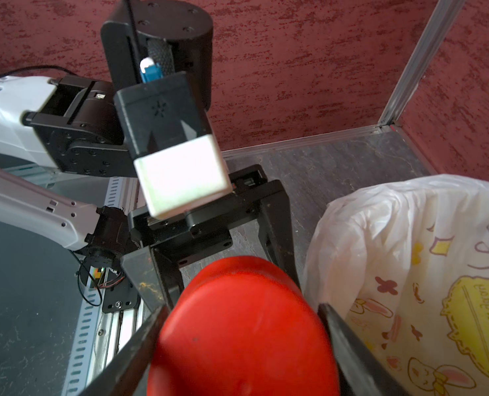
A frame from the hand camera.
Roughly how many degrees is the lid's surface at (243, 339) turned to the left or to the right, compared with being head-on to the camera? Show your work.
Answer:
Normal (right, down, forward): (0.01, -0.21, -0.98)
Result: 0 degrees
